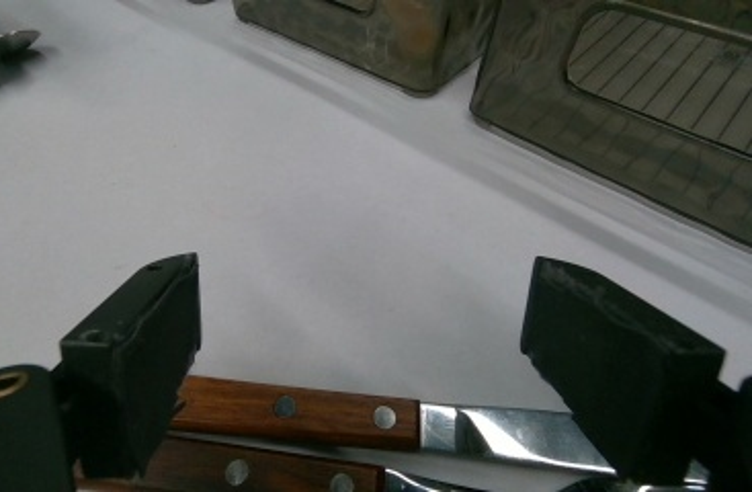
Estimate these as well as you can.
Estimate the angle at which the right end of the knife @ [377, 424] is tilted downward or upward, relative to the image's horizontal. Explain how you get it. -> Ends: right [610, 447]; left [175, 403]
Result: downward by 6 degrees
